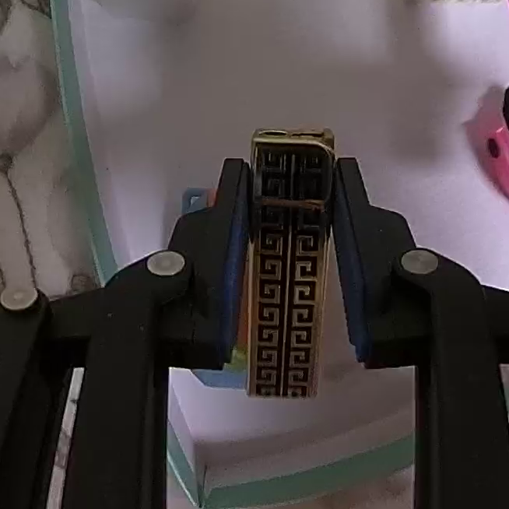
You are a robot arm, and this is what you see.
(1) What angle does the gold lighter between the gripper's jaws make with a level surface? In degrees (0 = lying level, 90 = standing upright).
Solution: 13 degrees.
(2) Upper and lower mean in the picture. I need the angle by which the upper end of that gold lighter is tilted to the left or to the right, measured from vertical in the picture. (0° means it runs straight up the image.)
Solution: 3 degrees to the right.
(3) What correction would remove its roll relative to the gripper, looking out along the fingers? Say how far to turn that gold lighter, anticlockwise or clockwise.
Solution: Turn it 2 degrees anticlockwise.
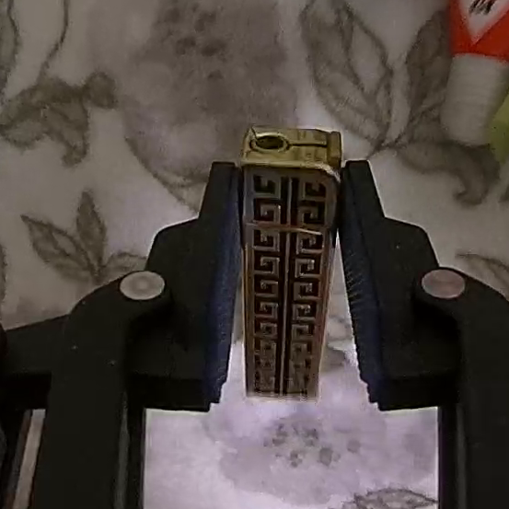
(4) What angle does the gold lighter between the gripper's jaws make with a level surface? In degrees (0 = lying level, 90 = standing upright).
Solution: 27 degrees.
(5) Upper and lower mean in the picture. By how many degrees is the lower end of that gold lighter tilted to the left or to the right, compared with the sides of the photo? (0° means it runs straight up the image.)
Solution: 3 degrees to the left.
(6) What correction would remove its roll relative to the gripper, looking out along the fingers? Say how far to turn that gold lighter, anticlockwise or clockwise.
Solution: Turn it 2 degrees anticlockwise.
